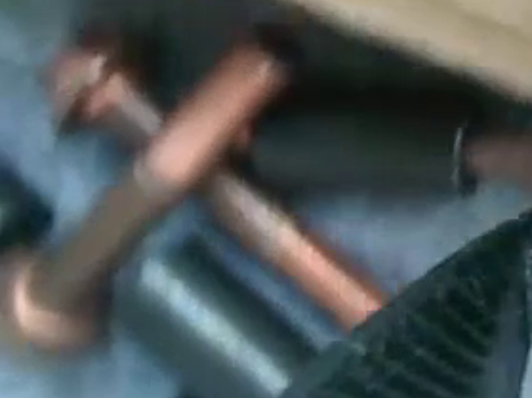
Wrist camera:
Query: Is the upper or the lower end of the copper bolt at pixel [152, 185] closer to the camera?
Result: the upper end
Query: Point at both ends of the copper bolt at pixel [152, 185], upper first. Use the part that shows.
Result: [271, 55] and [17, 336]
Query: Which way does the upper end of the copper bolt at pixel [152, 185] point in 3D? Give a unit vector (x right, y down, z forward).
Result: x=0.54, y=-0.60, z=-0.60
